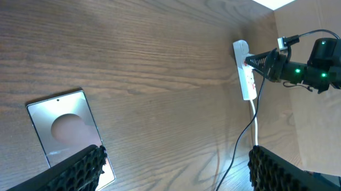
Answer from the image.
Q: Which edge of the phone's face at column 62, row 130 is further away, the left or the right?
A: the right edge
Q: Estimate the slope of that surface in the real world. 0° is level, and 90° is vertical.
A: 6°
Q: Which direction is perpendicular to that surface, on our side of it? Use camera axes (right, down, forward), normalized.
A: [0.66, -0.05, -0.75]
